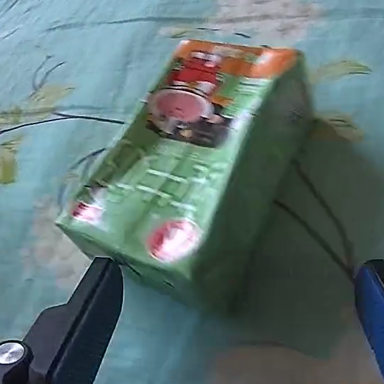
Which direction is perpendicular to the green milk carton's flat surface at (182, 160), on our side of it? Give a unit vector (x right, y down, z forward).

(-0.29, -0.53, -0.80)

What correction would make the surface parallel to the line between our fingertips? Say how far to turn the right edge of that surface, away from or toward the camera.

turn it 12° away from the camera

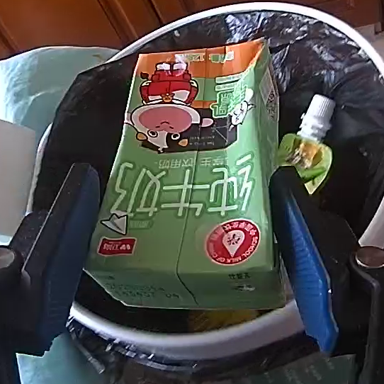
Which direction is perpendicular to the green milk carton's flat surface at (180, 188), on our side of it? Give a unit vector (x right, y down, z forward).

(-0.22, -0.52, -0.83)

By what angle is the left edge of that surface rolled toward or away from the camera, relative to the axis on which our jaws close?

14° away

